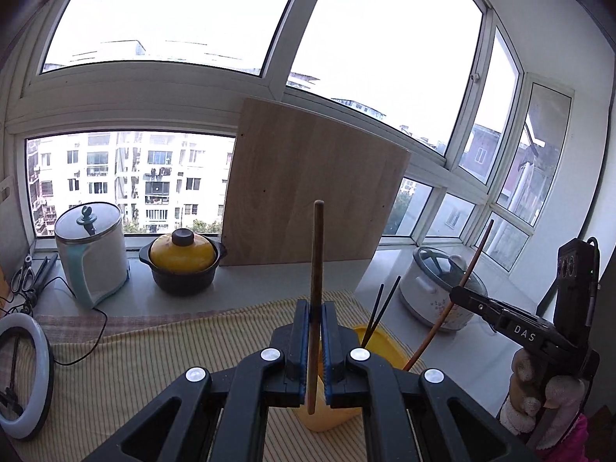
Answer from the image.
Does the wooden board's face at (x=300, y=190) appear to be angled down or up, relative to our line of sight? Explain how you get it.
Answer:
Normal (right, down, forward): x=0.47, y=0.43, z=-0.77
Result: Down.
